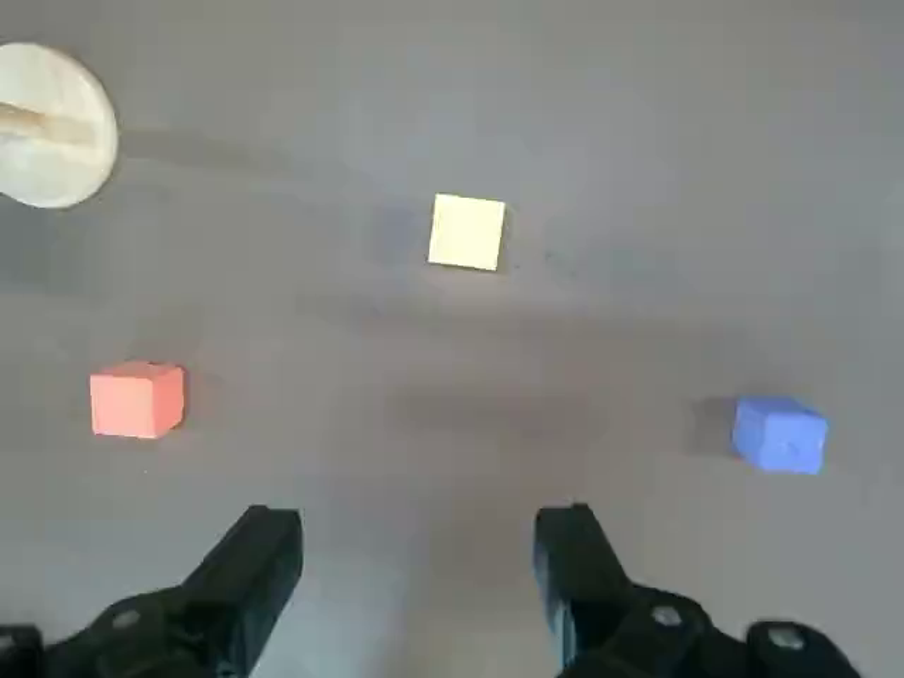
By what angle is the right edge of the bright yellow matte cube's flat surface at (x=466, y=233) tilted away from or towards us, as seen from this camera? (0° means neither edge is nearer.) 2° towards.
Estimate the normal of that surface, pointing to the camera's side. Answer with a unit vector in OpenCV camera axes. x=-0.06, y=0.18, z=-0.98
